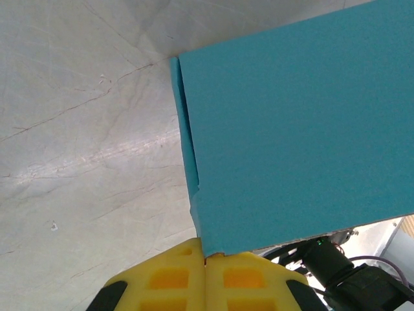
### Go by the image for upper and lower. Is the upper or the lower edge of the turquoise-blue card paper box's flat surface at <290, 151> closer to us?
the lower edge

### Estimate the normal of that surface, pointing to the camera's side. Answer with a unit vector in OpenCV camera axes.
x=-0.23, y=-0.53, z=-0.81

